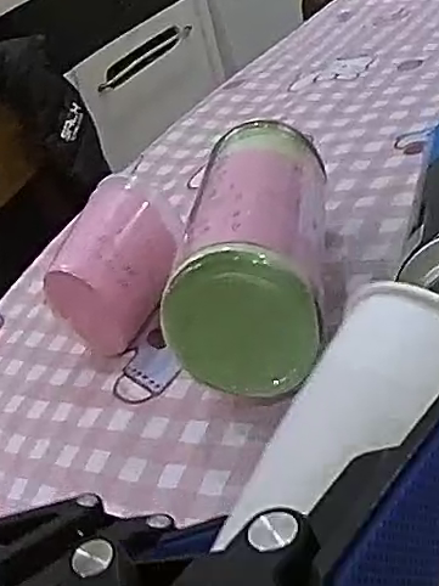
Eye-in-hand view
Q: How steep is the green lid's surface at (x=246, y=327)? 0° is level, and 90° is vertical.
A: 87°
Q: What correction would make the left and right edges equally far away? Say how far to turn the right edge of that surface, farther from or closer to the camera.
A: Turn it 6° farther from the camera
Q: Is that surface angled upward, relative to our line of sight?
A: No
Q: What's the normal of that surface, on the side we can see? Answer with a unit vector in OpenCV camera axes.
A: x=-0.13, y=0.49, z=-0.86
